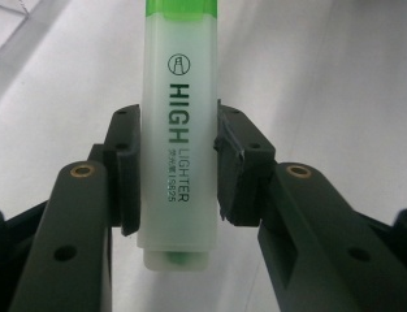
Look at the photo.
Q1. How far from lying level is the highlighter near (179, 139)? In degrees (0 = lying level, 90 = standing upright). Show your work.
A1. Ends: upper (183, 0); lower (175, 271)
Axis, lower to upper (right, down, forward): (0.03, -1.00, 0.01)
Up: (0.10, -0.37, -0.92)
Result: 21°

